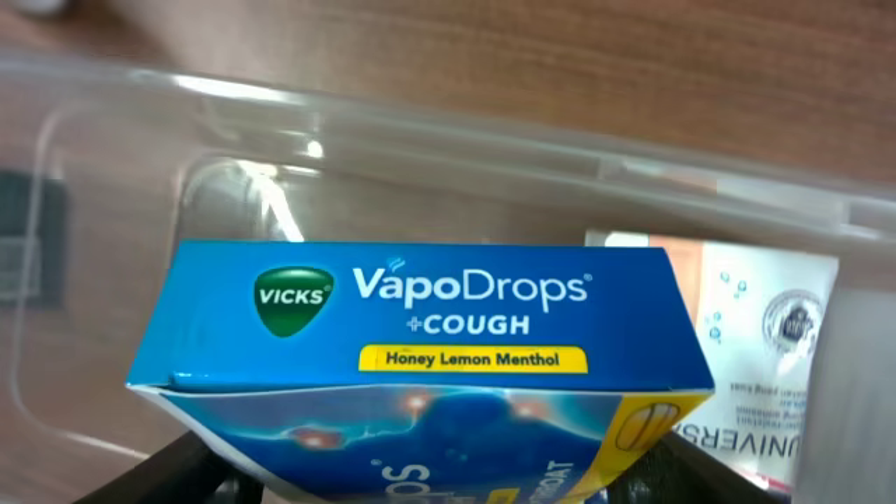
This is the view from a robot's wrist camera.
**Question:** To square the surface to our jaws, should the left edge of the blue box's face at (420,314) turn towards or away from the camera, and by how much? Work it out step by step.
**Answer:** Normal (right, down, forward): [0.00, -0.58, -0.81]
Line between the fingertips: [1.00, 0.01, 0.00]
Result: 0 deg

